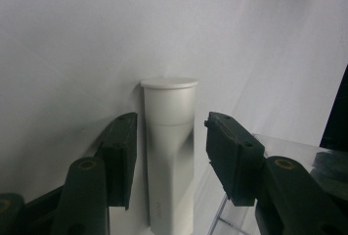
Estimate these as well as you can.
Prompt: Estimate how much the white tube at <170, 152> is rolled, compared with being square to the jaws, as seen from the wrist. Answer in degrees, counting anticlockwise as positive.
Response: 3

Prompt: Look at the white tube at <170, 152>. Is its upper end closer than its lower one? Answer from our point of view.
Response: yes

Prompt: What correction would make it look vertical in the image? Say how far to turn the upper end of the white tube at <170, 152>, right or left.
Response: turn it right by 2°

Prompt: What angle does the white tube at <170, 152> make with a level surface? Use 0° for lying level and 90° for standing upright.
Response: 3°

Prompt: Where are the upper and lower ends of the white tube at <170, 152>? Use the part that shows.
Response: <168, 78> and <172, 234>

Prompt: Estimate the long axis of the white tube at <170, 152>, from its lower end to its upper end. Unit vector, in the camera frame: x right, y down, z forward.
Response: [-0.02, -0.95, -0.31]

